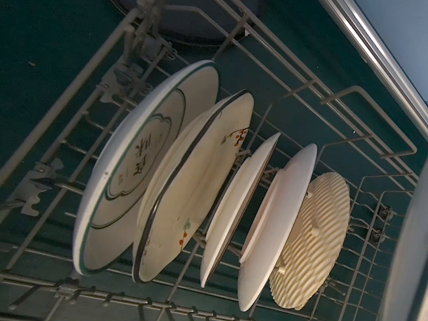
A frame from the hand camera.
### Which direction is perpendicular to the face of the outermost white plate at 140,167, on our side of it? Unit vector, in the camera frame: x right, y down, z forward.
(0.88, 0.43, -0.20)

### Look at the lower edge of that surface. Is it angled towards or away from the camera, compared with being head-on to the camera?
away from the camera

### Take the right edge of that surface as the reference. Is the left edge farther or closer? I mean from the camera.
closer

